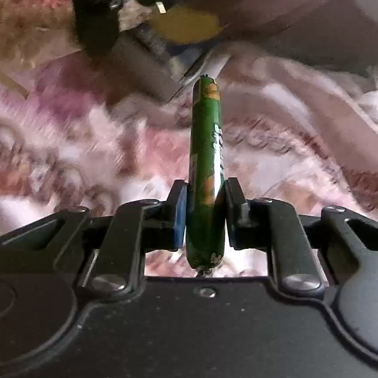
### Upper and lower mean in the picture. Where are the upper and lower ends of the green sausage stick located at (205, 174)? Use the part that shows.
(205, 75) and (205, 274)

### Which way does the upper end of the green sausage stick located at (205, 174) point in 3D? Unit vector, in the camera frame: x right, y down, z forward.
x=0.03, y=-0.85, z=0.53

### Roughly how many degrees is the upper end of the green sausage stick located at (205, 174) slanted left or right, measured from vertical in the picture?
0 degrees

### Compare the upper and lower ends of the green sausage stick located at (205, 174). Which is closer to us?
the lower end

